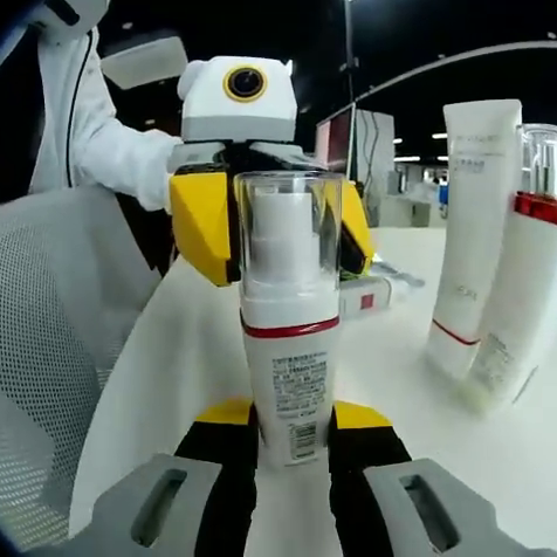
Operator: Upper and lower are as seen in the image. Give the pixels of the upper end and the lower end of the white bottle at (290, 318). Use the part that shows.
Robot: (282, 171) and (301, 464)
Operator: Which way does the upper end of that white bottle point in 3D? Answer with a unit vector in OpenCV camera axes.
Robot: [-0.07, -0.97, -0.25]
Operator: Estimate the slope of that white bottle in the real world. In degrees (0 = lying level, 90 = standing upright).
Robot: 83 degrees
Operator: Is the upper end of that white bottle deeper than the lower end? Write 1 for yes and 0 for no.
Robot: 0
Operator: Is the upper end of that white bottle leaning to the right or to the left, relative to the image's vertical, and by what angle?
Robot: 4 degrees to the left
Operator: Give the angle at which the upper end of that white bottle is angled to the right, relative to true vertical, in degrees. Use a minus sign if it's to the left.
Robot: -1
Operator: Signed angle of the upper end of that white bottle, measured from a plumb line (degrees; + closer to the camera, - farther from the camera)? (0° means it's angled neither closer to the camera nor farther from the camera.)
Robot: -7
